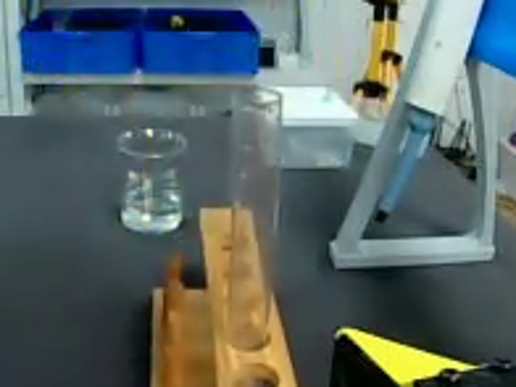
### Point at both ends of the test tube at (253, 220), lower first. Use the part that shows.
(246, 349) and (256, 90)

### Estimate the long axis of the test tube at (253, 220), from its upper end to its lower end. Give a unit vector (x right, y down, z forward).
[-0.02, 0.88, 0.47]

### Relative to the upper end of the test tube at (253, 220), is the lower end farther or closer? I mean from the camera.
farther

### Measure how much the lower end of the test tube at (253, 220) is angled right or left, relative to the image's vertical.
2° left

